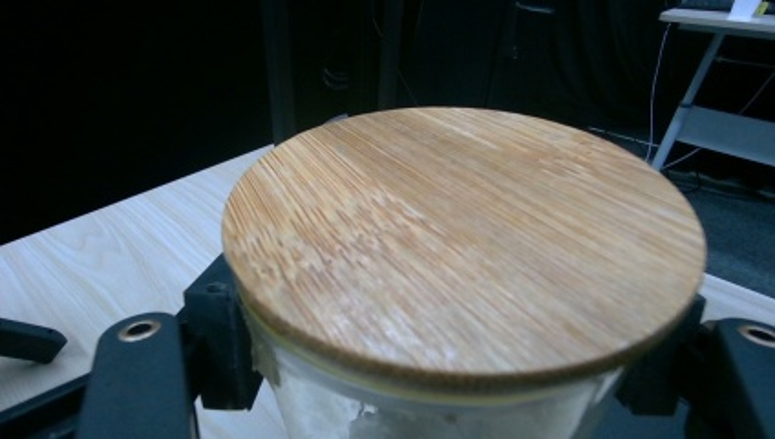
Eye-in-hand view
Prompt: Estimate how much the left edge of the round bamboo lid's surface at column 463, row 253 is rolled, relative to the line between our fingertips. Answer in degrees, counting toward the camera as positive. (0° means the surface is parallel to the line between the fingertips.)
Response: -1

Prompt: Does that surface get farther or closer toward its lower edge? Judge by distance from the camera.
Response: Closer

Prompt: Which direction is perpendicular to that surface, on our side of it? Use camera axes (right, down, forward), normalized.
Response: (-0.01, -0.79, -0.61)

